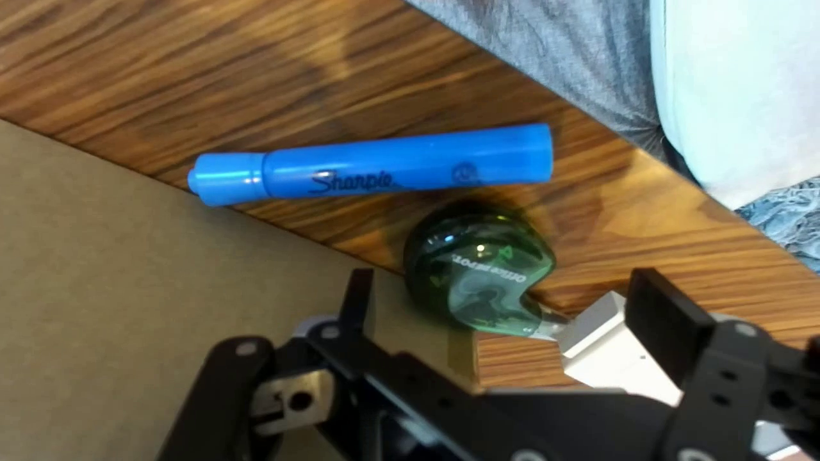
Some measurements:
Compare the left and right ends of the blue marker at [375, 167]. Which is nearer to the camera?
Right.
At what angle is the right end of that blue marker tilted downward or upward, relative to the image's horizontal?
Up by 5 deg.
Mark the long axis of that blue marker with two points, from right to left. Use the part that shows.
[553, 152] and [188, 184]
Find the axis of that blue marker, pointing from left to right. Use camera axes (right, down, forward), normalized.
x=0.99, y=-0.07, z=-0.13
